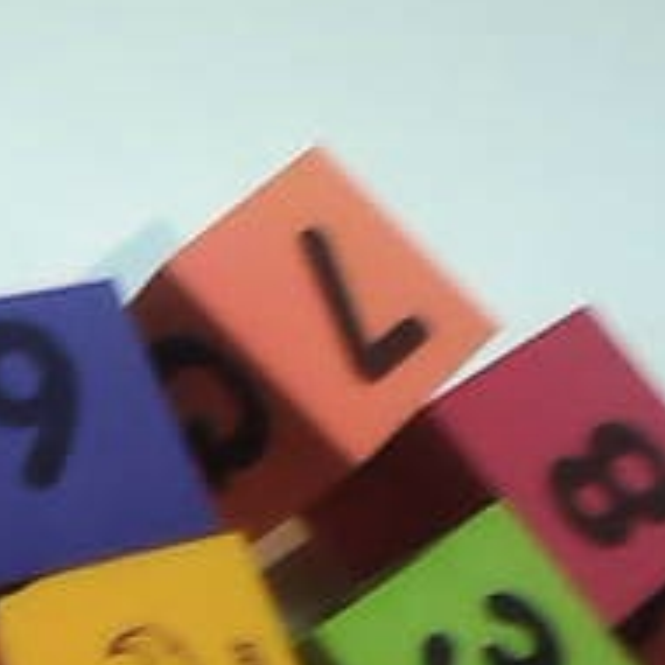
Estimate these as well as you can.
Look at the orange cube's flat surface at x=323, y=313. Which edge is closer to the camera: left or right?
Left.
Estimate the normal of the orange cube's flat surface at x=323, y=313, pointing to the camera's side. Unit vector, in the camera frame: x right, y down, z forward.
[0.49, -0.47, -0.74]
